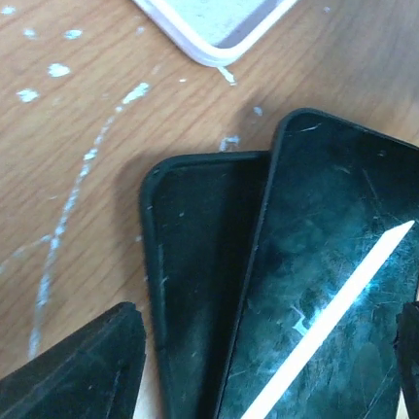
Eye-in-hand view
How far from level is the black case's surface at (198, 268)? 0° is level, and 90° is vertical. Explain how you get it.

Normal (right, down, forward): [0.32, -0.05, -0.95]
Up: [0.31, -0.05, -0.95]
Result: 0°

